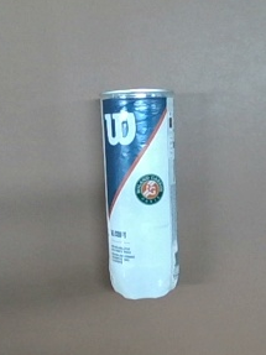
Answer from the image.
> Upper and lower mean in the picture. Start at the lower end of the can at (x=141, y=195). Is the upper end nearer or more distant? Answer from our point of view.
Nearer
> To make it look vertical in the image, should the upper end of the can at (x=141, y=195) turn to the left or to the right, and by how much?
Turn it 3° right
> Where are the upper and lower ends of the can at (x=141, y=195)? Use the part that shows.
(x=135, y=90) and (x=147, y=298)
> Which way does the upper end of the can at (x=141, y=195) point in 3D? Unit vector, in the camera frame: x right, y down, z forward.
[-0.06, -0.99, -0.12]
